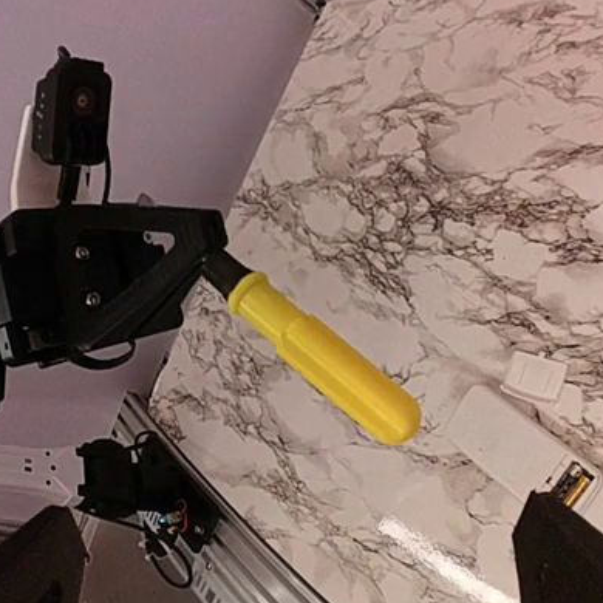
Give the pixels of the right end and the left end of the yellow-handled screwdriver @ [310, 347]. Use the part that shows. [414, 435] and [209, 257]
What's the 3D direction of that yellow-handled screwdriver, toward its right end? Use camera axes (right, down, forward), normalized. x=0.73, y=0.62, z=-0.29
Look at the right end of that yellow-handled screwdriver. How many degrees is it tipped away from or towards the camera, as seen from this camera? 14 degrees towards
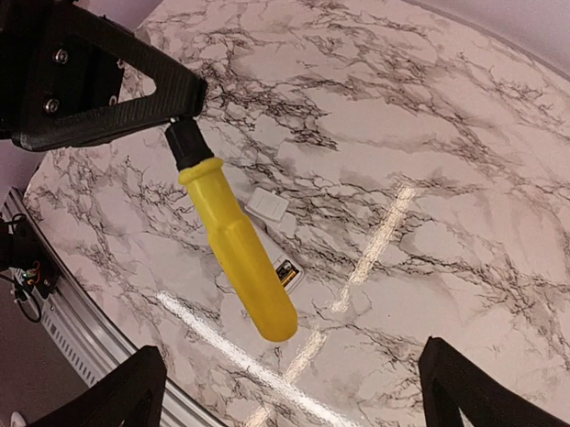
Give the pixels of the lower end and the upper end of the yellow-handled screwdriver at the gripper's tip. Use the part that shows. [286, 339] and [178, 118]
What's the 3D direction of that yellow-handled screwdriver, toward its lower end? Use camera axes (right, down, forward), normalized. x=0.41, y=0.90, z=0.16
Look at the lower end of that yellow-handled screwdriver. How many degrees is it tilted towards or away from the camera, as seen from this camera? 9 degrees away
